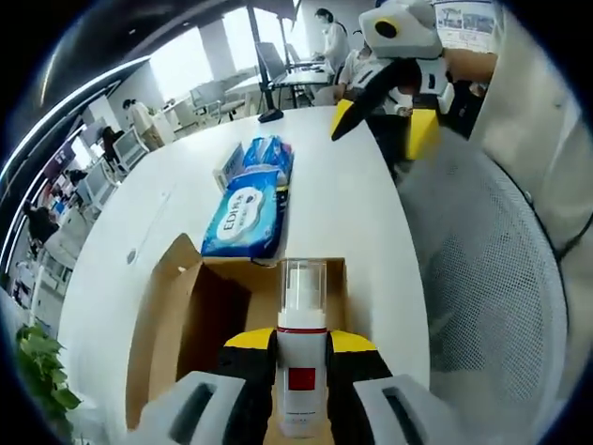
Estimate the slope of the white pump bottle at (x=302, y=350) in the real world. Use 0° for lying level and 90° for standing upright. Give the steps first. Ends: upper (x=305, y=259); lower (x=298, y=437)
Axis, lower to upper (right, down, forward): (0.04, -0.92, 0.39)
Up: (-0.17, -0.63, -0.76)
Result: 16°.
